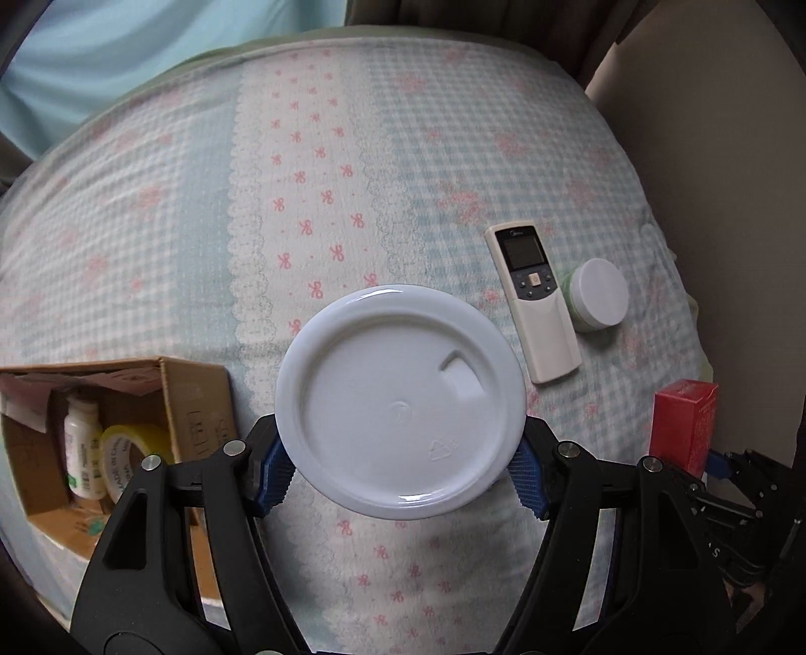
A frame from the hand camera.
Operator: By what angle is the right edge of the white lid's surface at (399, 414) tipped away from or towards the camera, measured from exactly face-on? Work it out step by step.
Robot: Normal (right, down, forward): x=0.00, y=-0.01, z=-1.00
Result: 1° towards.
